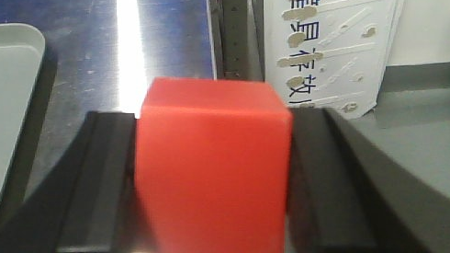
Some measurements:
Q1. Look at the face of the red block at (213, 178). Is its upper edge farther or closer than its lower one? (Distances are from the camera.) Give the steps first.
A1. Normal (right, down, forward): x=0.09, y=0.28, z=-0.95
Result: closer

